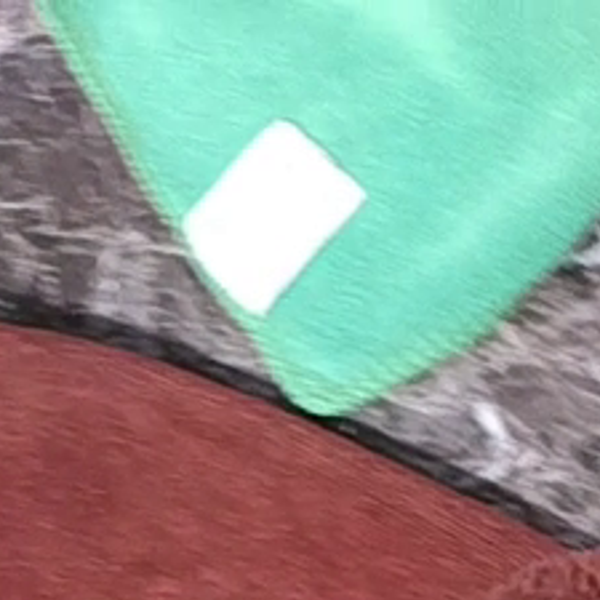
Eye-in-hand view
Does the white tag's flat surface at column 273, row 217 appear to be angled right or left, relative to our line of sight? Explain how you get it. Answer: Normal (right, down, forward): (-0.29, -0.13, -0.95)
Result: left
